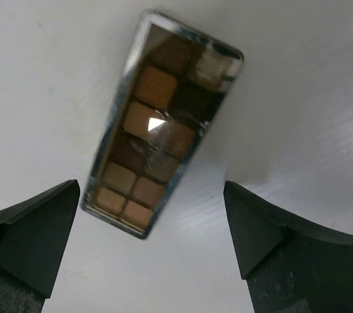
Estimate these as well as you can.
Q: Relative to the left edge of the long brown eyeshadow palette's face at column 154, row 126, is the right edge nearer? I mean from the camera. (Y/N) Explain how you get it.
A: Normal (right, down, forward): (-0.16, 0.41, -0.90)
Result: Y
